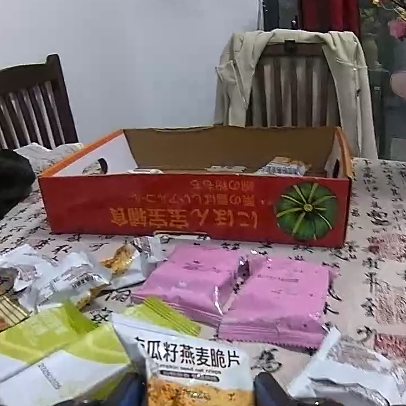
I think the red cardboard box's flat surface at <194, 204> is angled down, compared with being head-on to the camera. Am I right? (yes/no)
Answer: yes
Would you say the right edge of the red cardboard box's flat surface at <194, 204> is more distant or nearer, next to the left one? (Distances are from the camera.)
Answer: nearer
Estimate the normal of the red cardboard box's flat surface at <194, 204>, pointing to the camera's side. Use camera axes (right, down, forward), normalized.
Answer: [-0.26, 0.42, -0.87]
